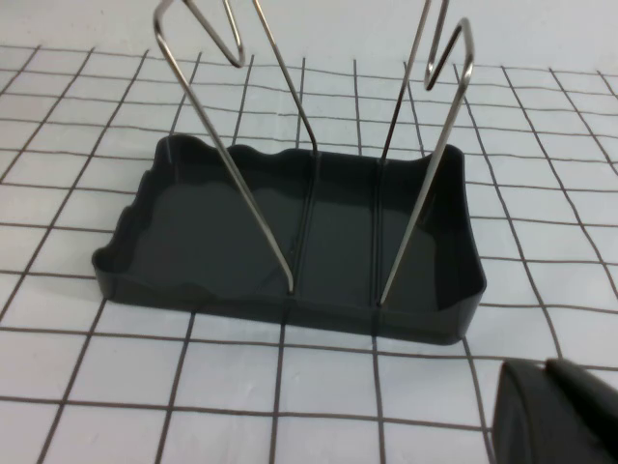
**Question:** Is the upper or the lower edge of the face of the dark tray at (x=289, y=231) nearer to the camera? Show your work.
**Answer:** Normal (right, down, forward): x=0.07, y=-0.74, z=-0.67
Result: lower

